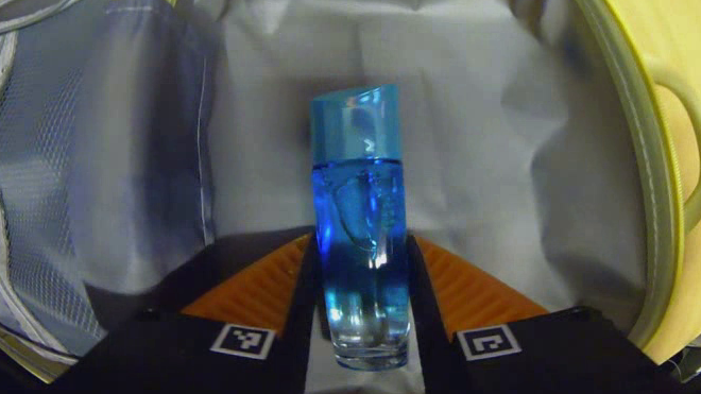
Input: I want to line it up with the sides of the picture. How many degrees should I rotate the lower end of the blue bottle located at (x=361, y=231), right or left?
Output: turn it left by 5 degrees
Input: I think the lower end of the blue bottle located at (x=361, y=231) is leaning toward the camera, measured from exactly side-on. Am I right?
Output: no
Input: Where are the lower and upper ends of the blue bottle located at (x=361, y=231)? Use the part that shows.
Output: (x=374, y=371) and (x=350, y=86)
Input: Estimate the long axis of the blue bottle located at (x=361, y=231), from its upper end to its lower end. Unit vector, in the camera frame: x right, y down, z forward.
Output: [0.07, 0.99, 0.15]
